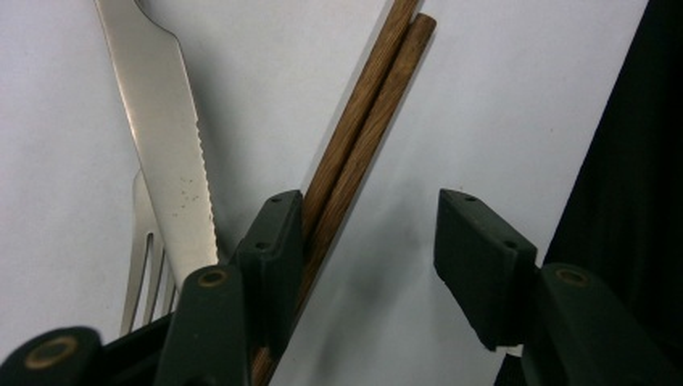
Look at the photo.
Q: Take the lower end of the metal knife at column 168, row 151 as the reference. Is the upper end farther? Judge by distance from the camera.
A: yes
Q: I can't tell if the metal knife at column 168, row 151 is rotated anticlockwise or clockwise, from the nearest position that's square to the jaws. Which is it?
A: anticlockwise
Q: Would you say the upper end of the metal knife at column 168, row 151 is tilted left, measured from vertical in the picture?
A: yes
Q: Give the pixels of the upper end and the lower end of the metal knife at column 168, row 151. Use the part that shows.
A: column 131, row 0 and column 200, row 280
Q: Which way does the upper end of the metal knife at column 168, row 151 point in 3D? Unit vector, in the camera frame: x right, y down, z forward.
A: x=-0.28, y=-0.95, z=0.09
